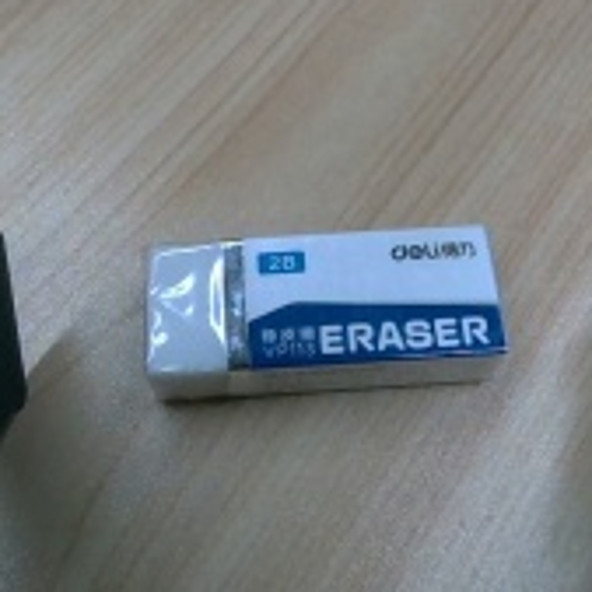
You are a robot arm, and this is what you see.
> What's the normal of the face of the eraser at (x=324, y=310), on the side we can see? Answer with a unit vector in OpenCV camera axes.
[0.00, -0.37, -0.93]
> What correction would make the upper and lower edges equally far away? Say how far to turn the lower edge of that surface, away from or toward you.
Turn it 21 deg away from me
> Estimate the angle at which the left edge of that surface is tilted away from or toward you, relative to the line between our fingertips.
0 deg
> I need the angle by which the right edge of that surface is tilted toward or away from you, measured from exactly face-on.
2 deg away from me
